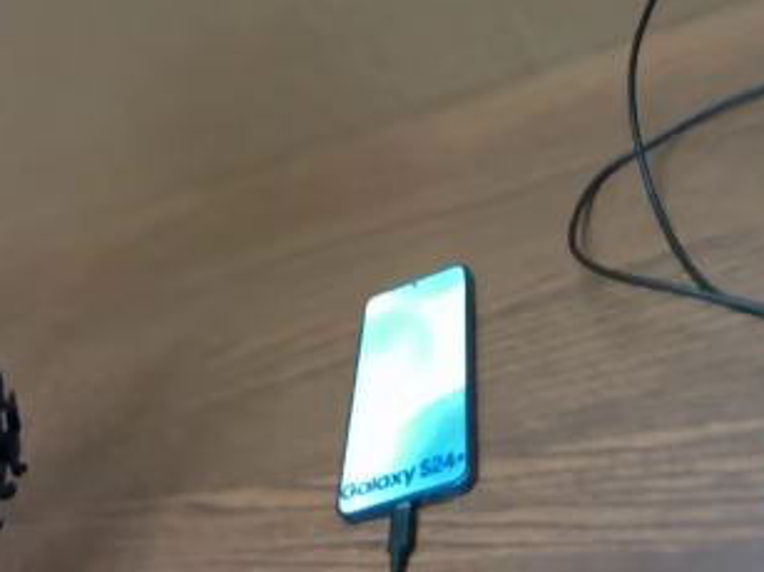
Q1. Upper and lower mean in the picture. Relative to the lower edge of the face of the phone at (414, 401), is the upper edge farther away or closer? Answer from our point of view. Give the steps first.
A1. Normal (right, down, forward): [-0.51, -0.67, -0.55]
Result: farther away

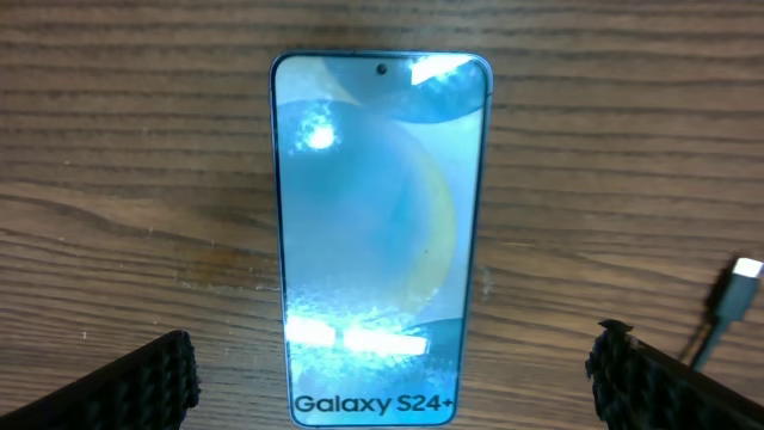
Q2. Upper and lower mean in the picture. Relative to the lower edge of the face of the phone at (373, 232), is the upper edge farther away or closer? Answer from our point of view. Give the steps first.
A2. Normal (right, down, forward): [0.03, 0.29, -0.96]
Result: closer

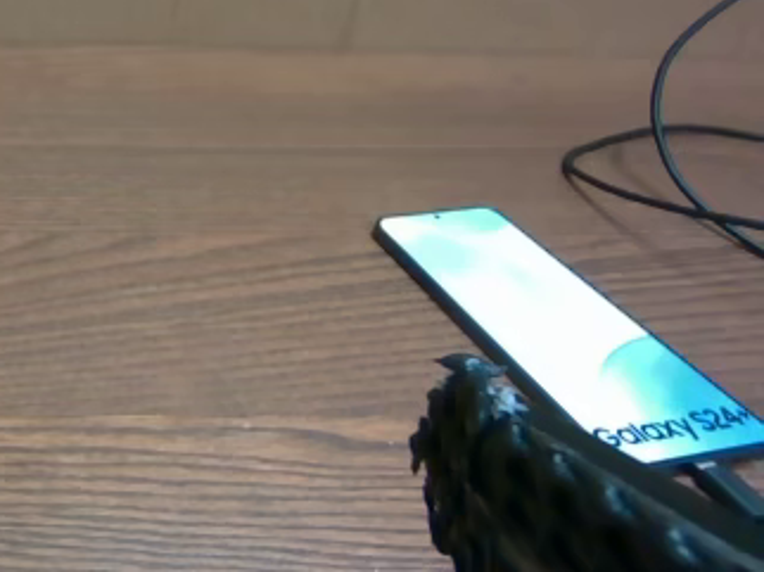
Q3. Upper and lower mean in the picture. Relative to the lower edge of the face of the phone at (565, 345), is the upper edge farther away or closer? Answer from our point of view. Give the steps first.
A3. Normal (right, down, forward): [0.26, -0.76, -0.59]
Result: farther away

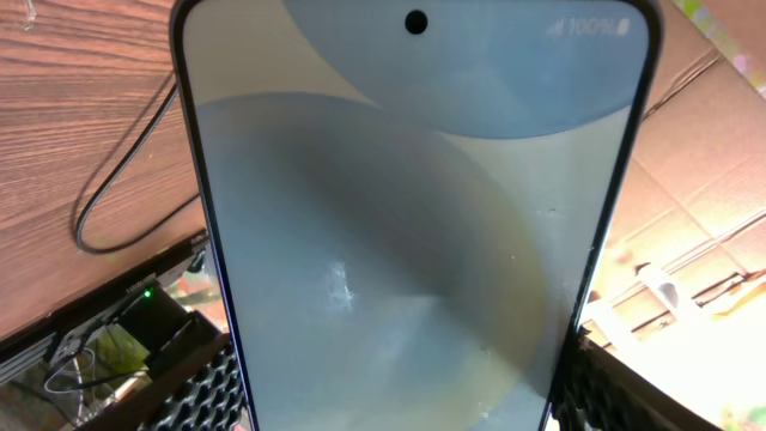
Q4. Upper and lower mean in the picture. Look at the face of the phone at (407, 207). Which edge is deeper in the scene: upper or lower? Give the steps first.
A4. Normal (right, down, forward): [-0.05, 0.42, -0.91]
Result: lower

